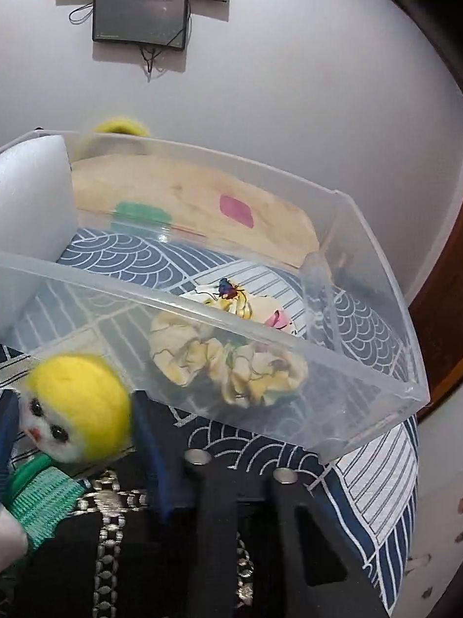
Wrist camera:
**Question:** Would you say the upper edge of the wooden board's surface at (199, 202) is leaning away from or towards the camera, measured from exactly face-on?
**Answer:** towards the camera

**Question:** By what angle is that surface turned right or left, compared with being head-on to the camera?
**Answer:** left by 4°

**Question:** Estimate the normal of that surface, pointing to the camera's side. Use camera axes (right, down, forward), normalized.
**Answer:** x=-0.03, y=0.63, z=-0.78

